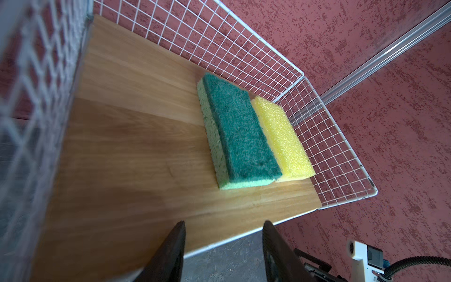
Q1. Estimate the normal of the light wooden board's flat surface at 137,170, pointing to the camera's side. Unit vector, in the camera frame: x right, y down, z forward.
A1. x=0.61, y=-0.49, z=-0.62

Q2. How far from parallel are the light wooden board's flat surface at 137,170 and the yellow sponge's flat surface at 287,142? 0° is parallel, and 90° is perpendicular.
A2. 2°

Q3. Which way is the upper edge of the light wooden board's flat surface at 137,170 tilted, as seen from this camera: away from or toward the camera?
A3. Away

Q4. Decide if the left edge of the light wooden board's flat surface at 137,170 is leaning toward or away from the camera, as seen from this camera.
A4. Toward

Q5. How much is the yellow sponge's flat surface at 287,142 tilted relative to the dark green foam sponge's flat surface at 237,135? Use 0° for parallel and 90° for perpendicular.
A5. 1°

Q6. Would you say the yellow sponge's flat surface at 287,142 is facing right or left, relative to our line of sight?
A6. Right

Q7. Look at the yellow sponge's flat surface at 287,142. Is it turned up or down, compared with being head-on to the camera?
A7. Up

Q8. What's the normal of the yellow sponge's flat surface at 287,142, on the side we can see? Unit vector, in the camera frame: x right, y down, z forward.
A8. x=0.59, y=-0.49, z=-0.64

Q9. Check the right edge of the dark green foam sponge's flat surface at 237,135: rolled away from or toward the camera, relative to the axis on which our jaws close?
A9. Away

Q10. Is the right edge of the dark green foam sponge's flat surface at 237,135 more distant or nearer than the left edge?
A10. More distant

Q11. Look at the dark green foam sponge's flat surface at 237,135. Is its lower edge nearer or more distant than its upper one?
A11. Nearer

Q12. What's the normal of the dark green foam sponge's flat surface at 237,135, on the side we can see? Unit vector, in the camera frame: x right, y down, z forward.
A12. x=0.60, y=-0.48, z=-0.64

